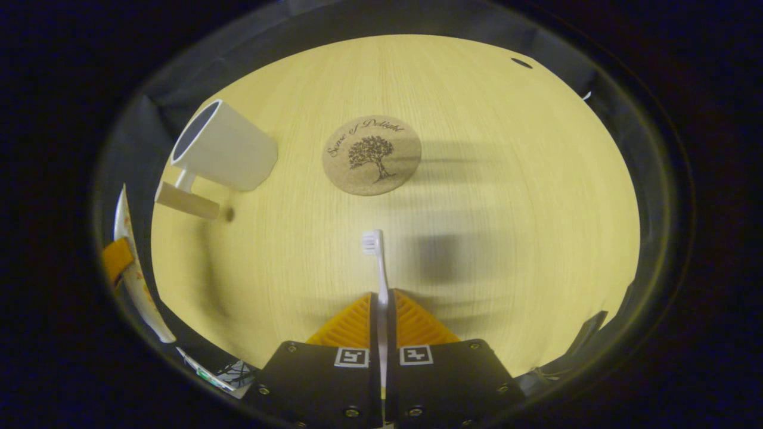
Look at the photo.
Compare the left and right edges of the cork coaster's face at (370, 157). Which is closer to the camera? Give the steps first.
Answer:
Normal (right, down, forward): (-0.12, -0.22, -0.97)
Result: the right edge
